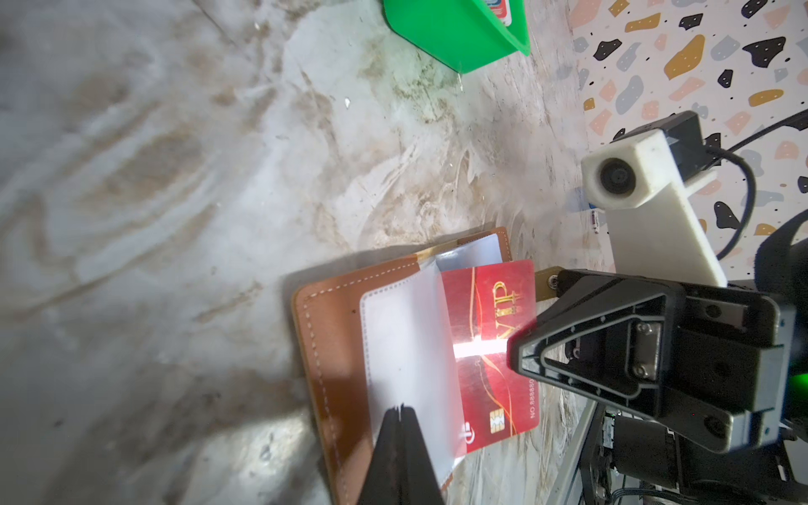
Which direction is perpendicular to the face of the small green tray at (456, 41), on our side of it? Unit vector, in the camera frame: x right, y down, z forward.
(0.02, 0.99, 0.14)

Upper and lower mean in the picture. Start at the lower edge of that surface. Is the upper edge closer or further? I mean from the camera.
closer

